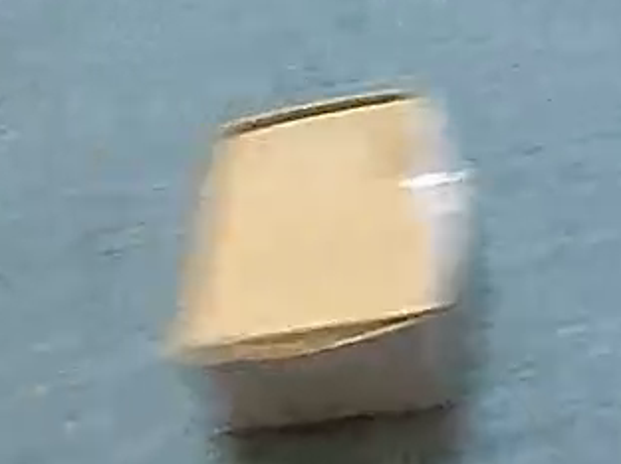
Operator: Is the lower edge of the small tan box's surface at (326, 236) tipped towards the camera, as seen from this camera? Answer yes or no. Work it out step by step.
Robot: Normal (right, down, forward): x=-0.21, y=-0.73, z=-0.65
Result: Yes.
